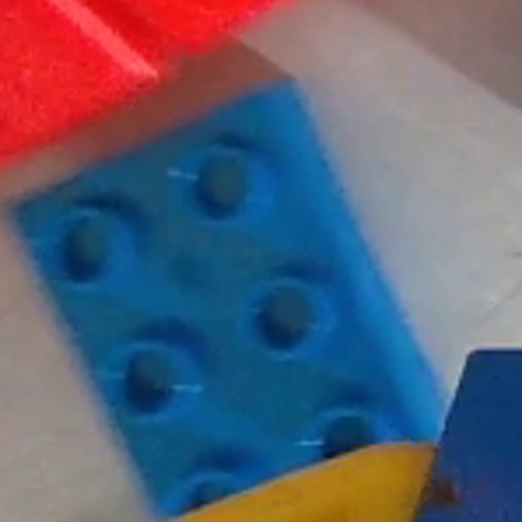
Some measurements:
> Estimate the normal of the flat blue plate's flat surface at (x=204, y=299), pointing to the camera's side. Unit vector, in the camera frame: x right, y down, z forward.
(-0.18, 0.17, -0.97)
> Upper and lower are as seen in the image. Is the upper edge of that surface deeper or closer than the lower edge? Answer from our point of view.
Closer
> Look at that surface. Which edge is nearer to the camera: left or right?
Right
